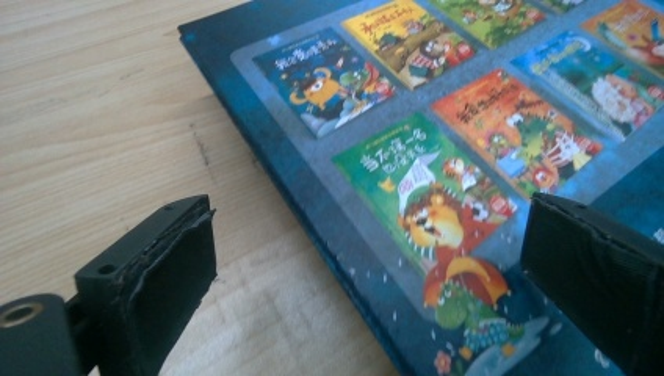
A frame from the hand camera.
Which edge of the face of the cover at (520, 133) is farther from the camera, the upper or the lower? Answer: upper
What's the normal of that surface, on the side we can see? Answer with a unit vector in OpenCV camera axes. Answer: x=0.00, y=-0.49, z=-0.87
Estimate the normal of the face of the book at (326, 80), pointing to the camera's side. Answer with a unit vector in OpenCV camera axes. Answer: x=0.00, y=-0.48, z=-0.88
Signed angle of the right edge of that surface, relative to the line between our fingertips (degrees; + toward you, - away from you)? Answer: 0
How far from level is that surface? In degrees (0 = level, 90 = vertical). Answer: 0 degrees
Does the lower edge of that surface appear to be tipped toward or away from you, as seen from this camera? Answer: toward
